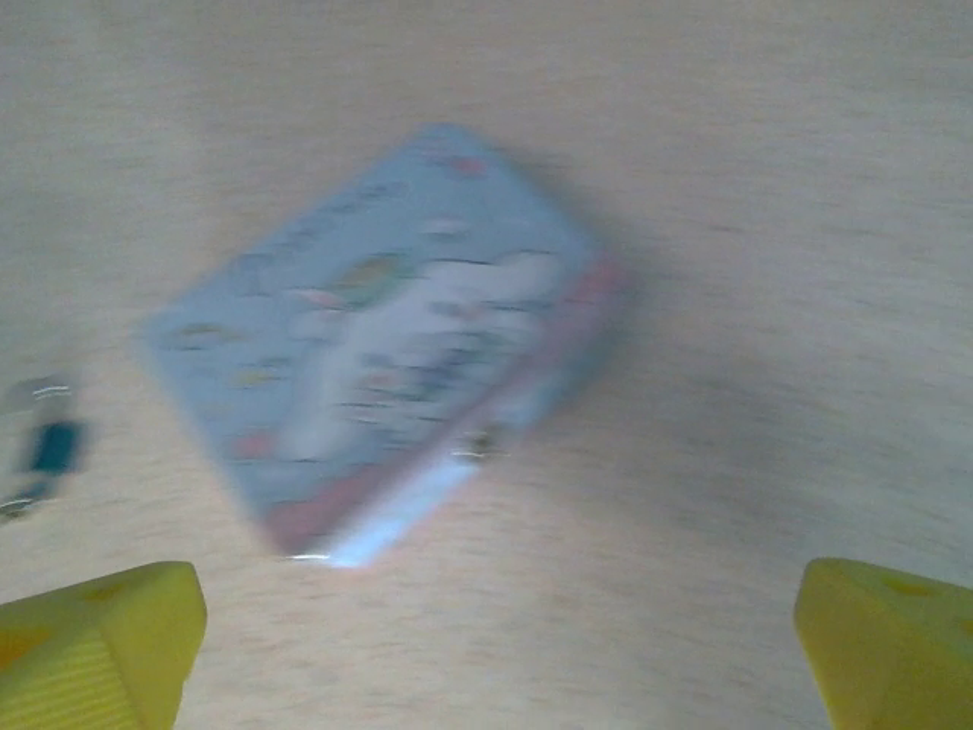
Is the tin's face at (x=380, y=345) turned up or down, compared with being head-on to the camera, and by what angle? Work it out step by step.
Normal (right, down, forward): [-0.05, -0.39, -0.92]
Result: 25° up
